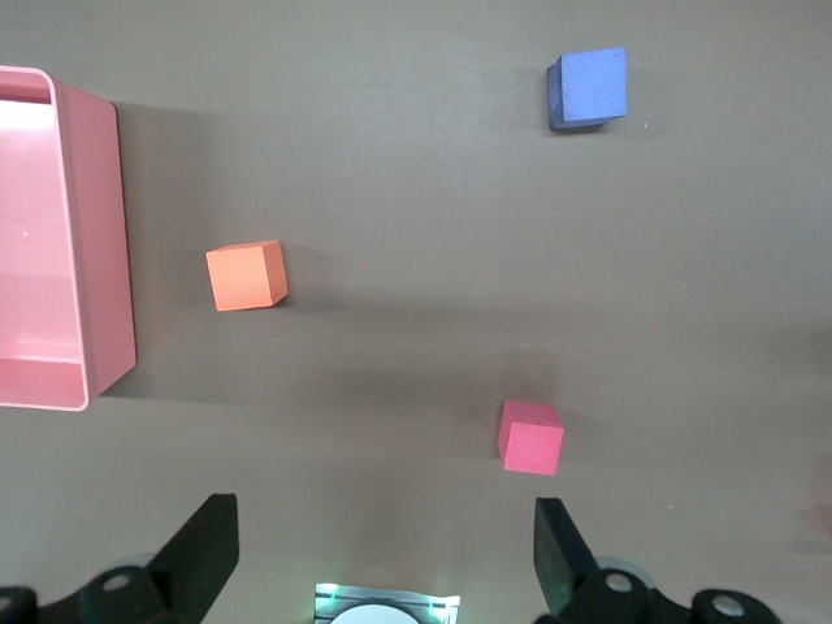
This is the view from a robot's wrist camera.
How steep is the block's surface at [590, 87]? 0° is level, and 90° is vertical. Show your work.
Normal (right, down, forward): x=-0.11, y=0.23, z=-0.97
Up: x=-0.03, y=0.24, z=-0.97
Result: 4 degrees

